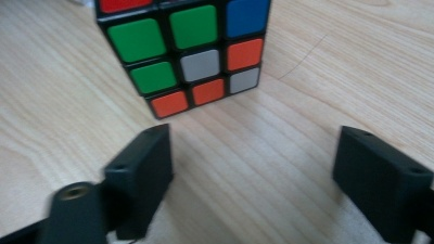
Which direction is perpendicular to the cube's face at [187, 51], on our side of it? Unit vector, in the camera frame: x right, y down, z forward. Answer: x=0.33, y=0.78, z=-0.53
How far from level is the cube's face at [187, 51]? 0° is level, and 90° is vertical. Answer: 86°
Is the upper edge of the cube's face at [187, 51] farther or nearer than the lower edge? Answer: nearer
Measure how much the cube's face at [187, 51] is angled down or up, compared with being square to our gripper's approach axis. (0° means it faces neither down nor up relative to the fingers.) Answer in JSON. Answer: {"direction": "down", "degrees": 41}
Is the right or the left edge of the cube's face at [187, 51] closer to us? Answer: left
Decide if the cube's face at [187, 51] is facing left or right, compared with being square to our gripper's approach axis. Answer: right
